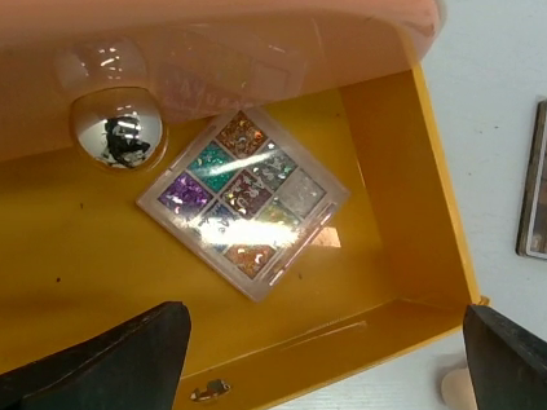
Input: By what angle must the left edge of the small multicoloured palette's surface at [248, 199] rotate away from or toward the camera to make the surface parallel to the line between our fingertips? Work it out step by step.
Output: Normal (right, down, forward): [0.19, -0.05, -0.98]
Line between the fingertips: [0.99, -0.01, -0.14]
Result: turn it 19° away from the camera
